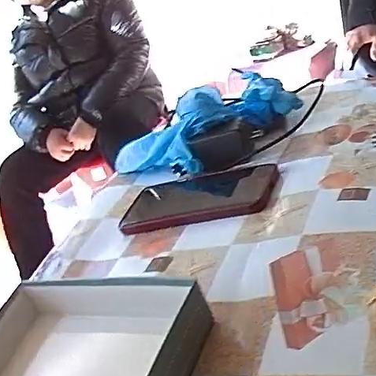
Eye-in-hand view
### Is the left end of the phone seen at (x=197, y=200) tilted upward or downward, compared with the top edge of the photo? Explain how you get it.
Ends: left (x=117, y=219); right (x=279, y=183)
Result: Down.

